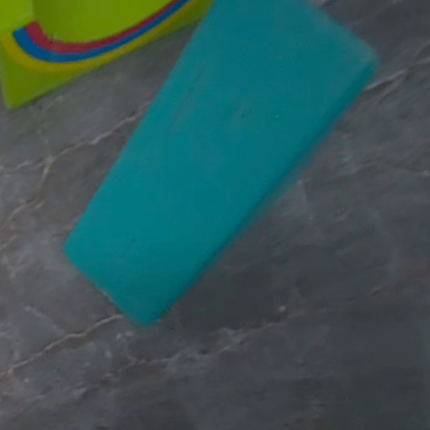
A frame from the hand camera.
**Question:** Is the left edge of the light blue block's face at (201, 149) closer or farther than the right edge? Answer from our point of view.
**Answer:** Farther

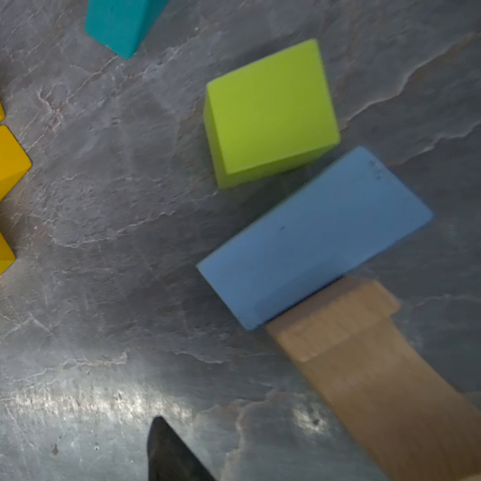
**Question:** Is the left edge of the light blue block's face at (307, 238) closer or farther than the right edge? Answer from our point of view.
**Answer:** Closer

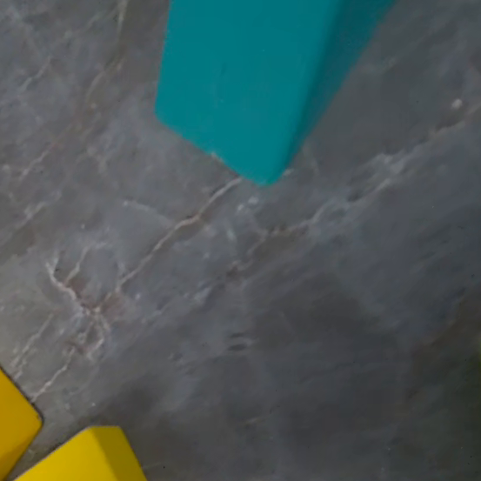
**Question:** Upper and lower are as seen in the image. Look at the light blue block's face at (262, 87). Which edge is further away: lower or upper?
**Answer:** The lower edge

